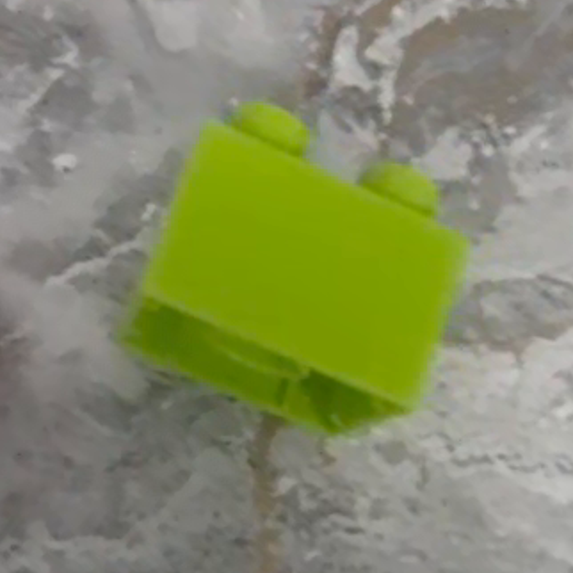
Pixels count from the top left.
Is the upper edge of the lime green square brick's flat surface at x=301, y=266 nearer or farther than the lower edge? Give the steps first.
Normal (right, down, forward): (0.23, -0.20, -0.95)
Result: farther
